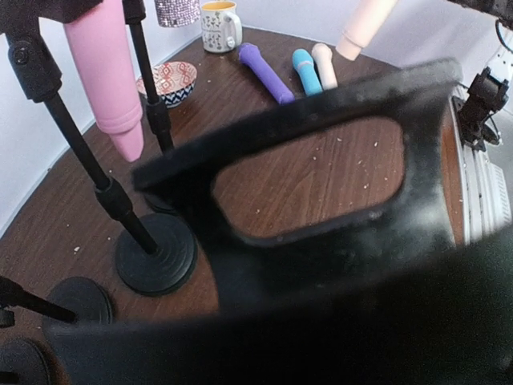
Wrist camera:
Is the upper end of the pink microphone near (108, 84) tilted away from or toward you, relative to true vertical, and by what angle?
3° toward.
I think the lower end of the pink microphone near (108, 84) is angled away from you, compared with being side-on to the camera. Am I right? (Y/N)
Y
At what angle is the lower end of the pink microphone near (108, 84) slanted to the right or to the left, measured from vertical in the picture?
16° right.
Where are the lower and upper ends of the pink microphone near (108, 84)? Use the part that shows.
(133, 161) and (89, 4)
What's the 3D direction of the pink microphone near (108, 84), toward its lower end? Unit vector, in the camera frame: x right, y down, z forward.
[-0.10, 0.56, 0.82]
